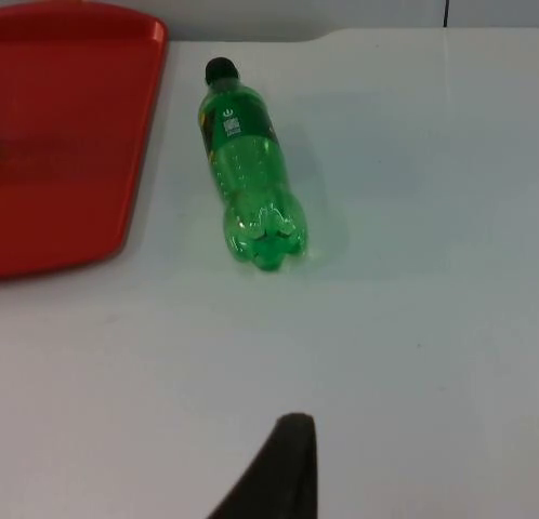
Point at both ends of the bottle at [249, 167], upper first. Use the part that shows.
[217, 58] and [278, 268]

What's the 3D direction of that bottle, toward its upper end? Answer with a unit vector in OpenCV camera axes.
[-0.22, -0.81, 0.54]

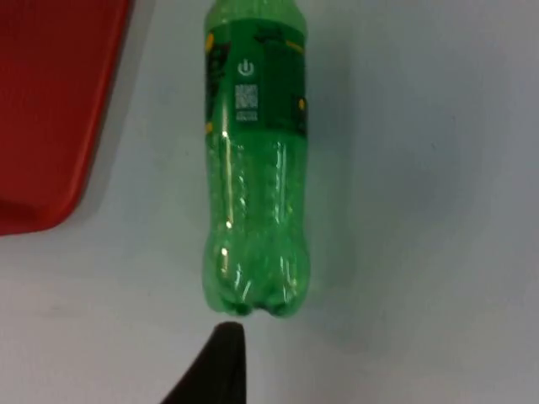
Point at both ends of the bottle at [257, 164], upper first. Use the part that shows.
[260, 0] and [255, 317]

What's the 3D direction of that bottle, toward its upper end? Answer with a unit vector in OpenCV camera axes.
[0.02, -1.00, -0.02]

